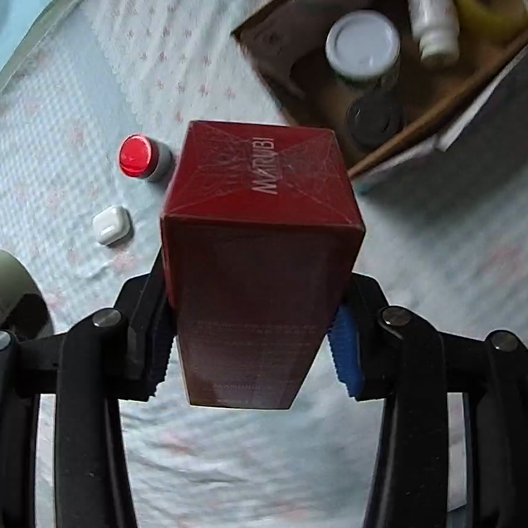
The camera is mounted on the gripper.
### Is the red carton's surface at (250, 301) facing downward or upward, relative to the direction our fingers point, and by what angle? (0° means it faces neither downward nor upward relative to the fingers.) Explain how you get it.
Normal (right, down, forward): x=0.02, y=0.72, z=-0.69
Fingers: x=-0.05, y=-0.53, z=0.85
Result: 14° downward

